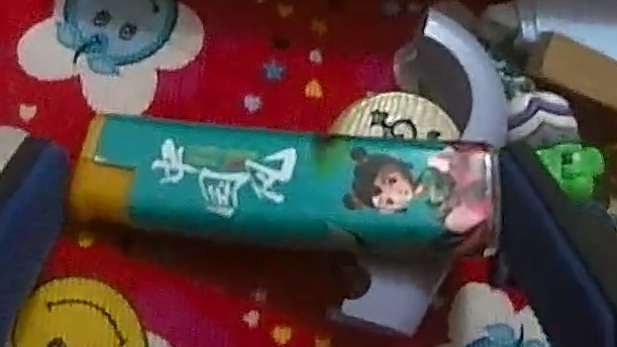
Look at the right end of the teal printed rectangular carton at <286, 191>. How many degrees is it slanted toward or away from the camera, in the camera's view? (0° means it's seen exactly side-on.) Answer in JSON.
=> {"direction": "toward", "degrees": 4}
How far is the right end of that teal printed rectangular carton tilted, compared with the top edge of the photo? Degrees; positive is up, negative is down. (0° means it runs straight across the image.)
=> -5
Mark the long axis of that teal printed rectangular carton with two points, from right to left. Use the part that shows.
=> <499, 202> and <73, 164>
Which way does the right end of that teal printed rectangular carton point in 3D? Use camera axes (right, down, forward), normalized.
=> (1.00, 0.09, -0.03)
